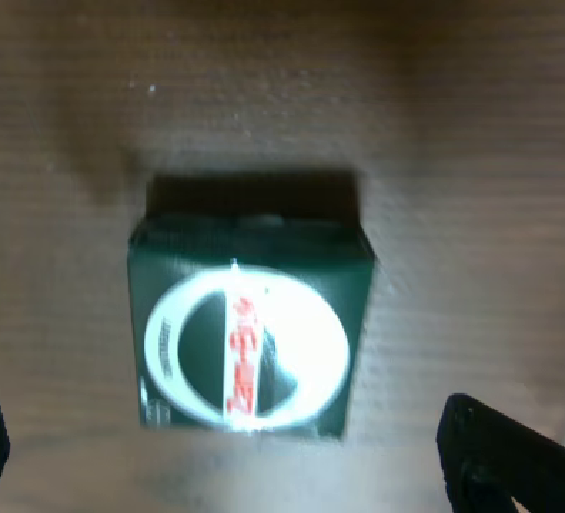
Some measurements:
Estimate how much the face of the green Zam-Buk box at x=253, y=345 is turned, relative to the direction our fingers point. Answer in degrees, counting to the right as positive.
-6

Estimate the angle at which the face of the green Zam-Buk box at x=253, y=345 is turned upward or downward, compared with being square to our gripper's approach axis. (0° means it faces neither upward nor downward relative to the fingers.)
2 degrees down

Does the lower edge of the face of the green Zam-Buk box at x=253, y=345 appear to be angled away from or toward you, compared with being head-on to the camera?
away

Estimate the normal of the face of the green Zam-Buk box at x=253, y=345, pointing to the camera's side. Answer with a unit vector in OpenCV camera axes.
[0.03, 0.47, -0.88]

